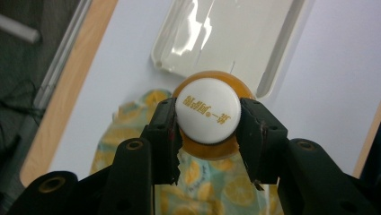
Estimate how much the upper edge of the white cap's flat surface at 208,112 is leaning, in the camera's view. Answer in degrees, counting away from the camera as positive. 3
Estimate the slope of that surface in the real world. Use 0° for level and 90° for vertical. 0°
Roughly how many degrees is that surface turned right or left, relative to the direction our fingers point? 10° left
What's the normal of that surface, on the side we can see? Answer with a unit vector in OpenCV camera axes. (-0.16, -0.07, -0.98)
